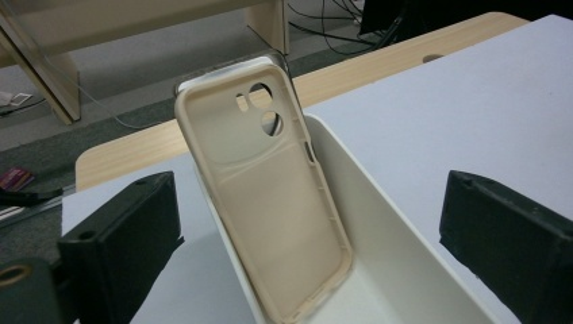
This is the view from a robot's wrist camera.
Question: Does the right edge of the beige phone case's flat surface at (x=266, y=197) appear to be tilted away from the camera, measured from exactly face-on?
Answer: yes

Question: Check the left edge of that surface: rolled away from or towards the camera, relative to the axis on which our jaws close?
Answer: towards

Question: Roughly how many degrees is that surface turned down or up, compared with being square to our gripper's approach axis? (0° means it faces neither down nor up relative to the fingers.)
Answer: 21° up

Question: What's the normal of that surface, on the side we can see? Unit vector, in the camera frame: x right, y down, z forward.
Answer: [0.54, -0.05, -0.84]

